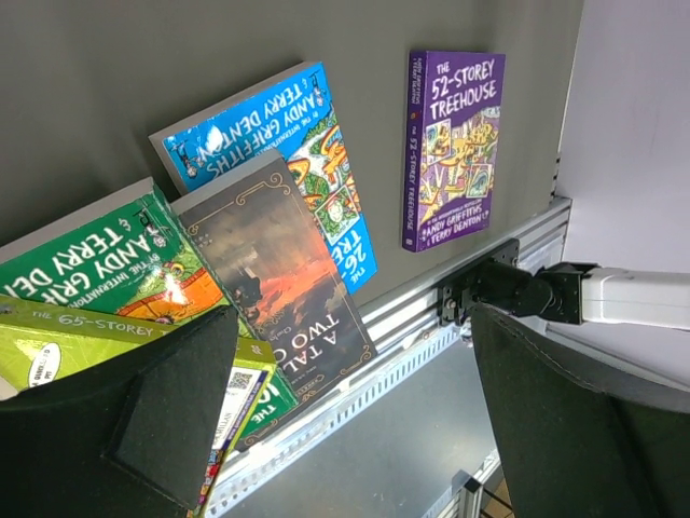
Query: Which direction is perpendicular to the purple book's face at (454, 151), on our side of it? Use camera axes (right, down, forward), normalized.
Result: x=0.64, y=0.30, z=-0.71
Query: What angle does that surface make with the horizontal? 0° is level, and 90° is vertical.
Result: 2°.
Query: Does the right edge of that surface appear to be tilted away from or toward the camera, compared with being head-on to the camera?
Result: Away.
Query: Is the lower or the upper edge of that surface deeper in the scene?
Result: Lower.
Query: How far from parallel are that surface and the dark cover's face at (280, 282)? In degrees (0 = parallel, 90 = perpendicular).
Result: 15°.
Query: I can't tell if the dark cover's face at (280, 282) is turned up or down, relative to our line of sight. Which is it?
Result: Down.
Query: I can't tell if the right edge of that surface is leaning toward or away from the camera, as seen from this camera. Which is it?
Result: Away.
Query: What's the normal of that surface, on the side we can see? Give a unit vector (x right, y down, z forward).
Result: x=0.45, y=0.46, z=-0.76
